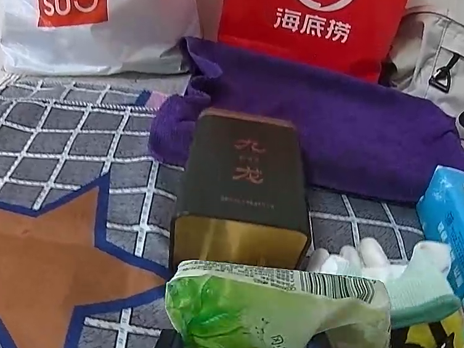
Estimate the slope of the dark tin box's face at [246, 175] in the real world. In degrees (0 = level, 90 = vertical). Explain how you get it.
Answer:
Normal (right, down, forward): [0.15, -0.77, -0.62]
Up: [0.18, -0.76, -0.63]
Result: 2 degrees
